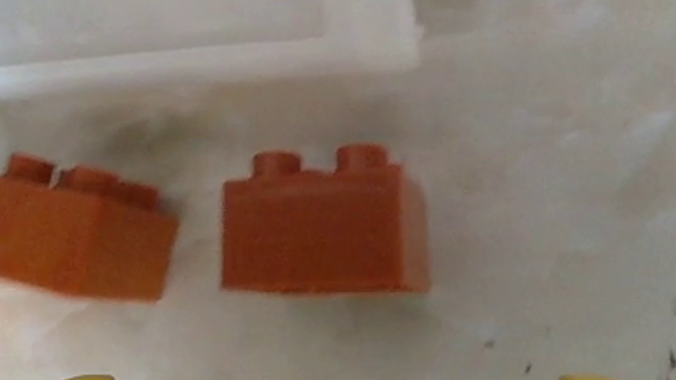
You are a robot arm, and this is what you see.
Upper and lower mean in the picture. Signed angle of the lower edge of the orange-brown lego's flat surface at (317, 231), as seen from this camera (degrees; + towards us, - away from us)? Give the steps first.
Normal (right, down, forward): x=-0.27, y=-0.15, z=-0.95
Result: 5
